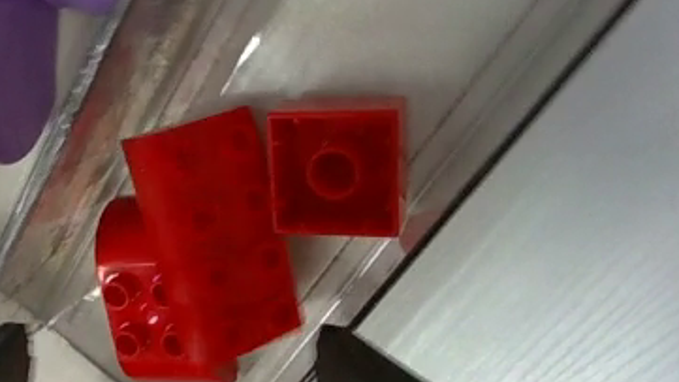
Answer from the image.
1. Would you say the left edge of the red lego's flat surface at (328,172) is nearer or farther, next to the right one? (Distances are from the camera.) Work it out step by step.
Normal (right, down, forward): [-0.14, 0.32, -0.94]
Result: farther
